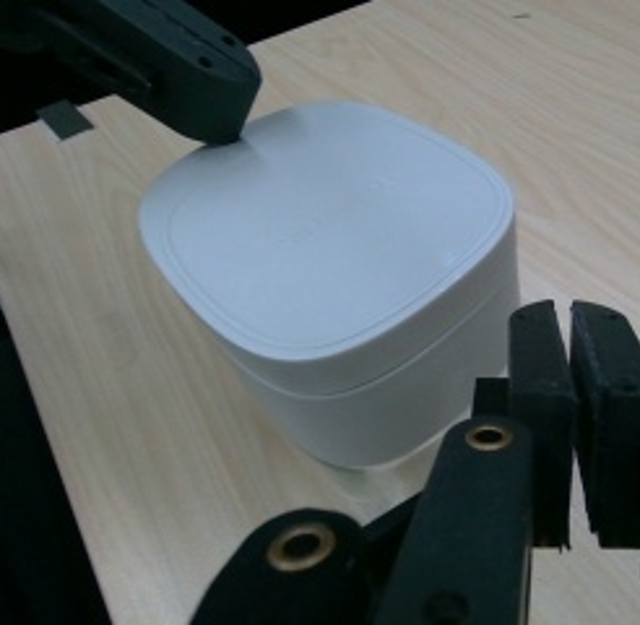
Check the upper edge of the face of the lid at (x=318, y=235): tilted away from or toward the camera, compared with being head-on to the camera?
away
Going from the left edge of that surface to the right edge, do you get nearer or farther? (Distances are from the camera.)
nearer
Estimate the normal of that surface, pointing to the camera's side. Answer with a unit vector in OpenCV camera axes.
x=-0.29, y=-0.61, z=-0.74
